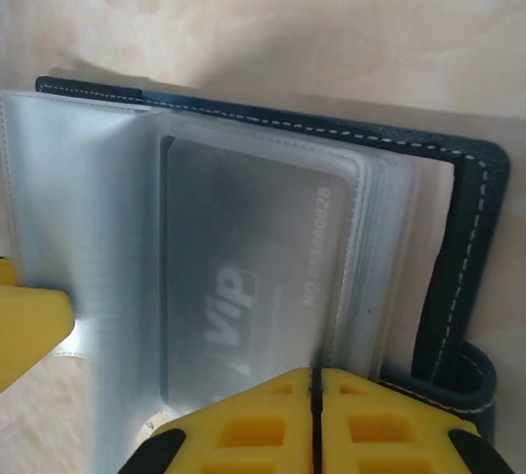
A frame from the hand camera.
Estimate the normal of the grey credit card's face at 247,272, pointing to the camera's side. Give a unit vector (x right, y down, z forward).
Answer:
(-0.65, 0.20, -0.73)
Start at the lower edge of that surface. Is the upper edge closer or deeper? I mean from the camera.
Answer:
Closer.
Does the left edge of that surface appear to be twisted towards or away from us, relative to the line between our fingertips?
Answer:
Away.
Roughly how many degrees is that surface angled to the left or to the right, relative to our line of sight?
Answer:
45° left.
